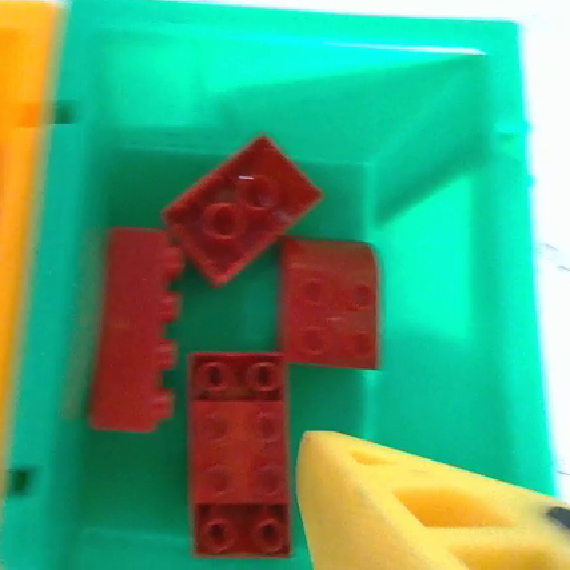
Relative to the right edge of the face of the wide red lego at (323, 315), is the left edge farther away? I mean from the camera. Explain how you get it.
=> Normal (right, down, forward): [0.14, -0.19, -0.97]
Result: No
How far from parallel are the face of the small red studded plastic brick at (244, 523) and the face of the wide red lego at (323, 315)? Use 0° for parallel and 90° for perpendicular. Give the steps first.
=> Normal (right, down, forward): [0.16, -0.34, -0.93]
Other normal: [0.14, -0.19, -0.97]
Result: 9 degrees
